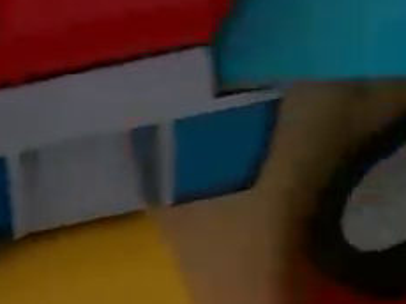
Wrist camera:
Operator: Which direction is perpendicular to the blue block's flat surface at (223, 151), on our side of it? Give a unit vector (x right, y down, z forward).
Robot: (0.51, 0.20, -0.84)
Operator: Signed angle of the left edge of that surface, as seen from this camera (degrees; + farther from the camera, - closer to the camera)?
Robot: -32
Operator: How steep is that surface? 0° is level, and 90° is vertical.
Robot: 8 degrees
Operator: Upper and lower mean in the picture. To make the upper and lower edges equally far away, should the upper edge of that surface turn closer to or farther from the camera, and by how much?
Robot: turn it farther from the camera by 14 degrees
